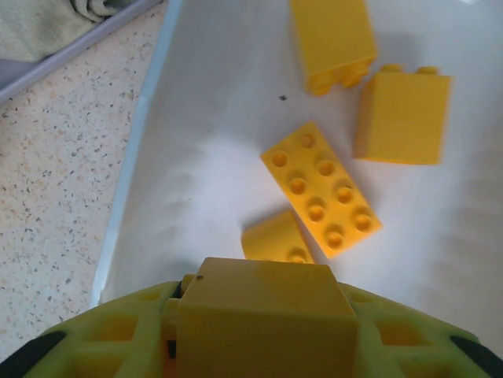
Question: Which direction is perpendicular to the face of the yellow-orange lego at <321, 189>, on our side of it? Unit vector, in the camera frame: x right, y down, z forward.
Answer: (-0.15, 0.06, -0.99)

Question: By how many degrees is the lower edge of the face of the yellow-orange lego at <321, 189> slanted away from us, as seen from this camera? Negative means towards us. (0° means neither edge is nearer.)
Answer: 4

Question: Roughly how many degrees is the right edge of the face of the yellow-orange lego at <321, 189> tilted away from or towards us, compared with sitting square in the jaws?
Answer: Towards by 7 degrees.

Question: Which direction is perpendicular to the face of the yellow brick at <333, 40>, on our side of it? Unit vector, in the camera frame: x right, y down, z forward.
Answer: (-0.17, 0.07, -0.98)

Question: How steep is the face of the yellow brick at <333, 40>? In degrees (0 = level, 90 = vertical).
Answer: 2 degrees.

